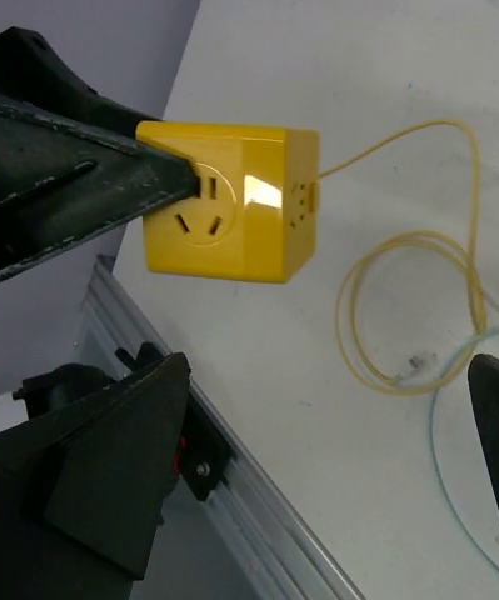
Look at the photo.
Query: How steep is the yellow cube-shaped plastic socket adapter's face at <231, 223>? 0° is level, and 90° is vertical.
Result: 37°
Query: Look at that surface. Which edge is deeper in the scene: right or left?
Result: Left
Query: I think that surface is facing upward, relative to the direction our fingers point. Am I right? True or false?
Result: True
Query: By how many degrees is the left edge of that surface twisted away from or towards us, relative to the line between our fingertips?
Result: Away by 9°
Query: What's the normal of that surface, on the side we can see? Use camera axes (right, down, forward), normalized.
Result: (-0.31, 0.24, -0.92)
